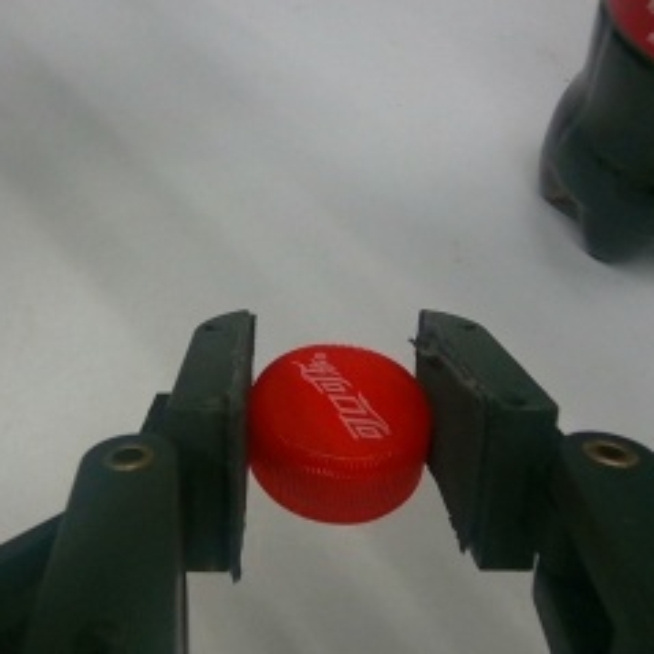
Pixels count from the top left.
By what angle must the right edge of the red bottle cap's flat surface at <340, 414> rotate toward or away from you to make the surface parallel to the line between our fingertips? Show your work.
Normal (right, down, forward): x=0.11, y=-0.69, z=-0.72
Line between the fingertips: x=1.00, y=0.01, z=0.08
Result: Turn it toward me by 3 degrees

